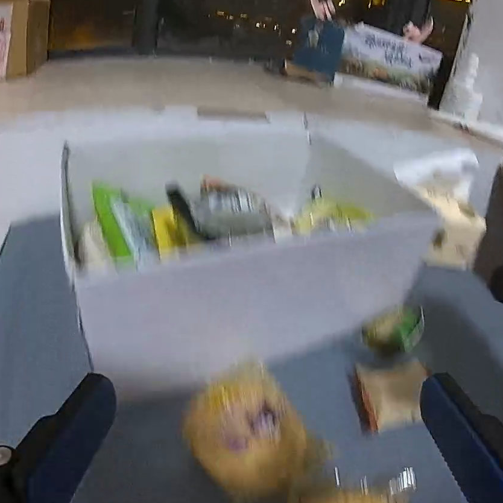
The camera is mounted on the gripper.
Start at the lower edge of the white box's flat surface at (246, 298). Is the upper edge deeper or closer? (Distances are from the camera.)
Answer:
closer
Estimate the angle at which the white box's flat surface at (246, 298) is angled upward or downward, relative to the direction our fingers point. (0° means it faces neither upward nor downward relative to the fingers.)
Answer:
27 degrees downward
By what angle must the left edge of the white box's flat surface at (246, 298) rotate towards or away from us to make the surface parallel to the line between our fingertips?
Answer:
turn it 28 degrees away from us
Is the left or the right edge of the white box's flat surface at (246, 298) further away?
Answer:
the right edge
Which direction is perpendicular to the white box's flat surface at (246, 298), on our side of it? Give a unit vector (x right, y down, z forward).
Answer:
[0.44, 0.57, -0.69]
